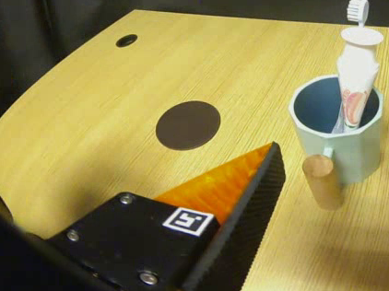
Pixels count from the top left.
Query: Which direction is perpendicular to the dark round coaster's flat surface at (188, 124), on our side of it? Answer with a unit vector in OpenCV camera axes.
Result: x=-0.39, y=-0.56, z=-0.73
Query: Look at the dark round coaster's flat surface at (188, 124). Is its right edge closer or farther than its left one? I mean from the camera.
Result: closer
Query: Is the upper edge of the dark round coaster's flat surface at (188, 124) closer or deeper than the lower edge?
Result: deeper
